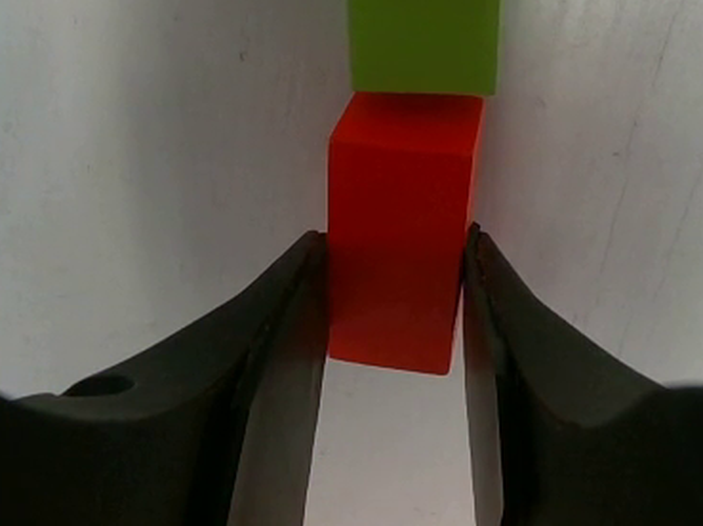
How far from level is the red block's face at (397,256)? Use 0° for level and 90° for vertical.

3 deg

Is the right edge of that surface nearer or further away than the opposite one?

Nearer

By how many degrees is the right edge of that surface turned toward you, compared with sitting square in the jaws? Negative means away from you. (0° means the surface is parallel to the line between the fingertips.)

6

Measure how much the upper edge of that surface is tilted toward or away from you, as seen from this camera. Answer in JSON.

{"direction": "toward", "degrees": 32}

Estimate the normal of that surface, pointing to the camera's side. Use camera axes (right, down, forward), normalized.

(-0.20, 0.53, -0.82)

